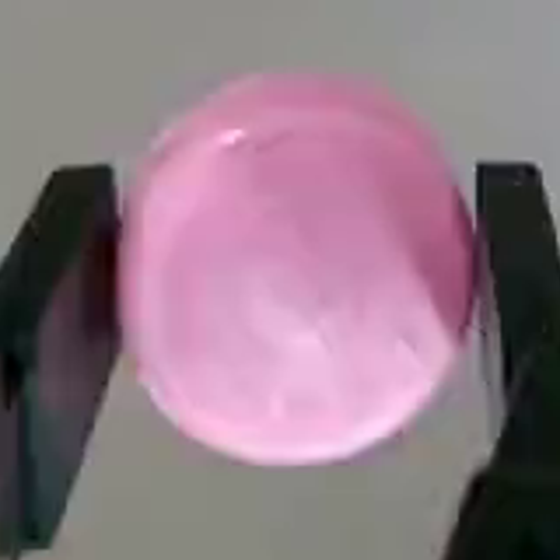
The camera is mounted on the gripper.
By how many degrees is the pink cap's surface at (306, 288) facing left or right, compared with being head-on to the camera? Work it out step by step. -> Normal (right, down, forward): (-0.06, 0.26, -0.96)
Result: 2° left
